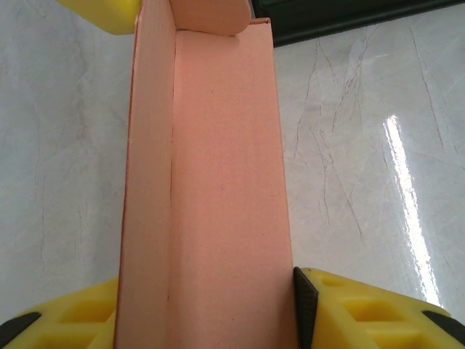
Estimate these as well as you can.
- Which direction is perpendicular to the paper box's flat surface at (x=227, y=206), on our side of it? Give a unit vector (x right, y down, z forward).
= (-0.06, -0.27, -0.96)
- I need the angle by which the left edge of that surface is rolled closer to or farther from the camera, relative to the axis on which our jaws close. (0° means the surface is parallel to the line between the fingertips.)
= 4 deg farther
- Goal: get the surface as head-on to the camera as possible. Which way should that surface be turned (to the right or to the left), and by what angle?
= turn it 4 deg right
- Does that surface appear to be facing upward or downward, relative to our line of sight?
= up
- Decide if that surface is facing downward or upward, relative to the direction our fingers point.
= up
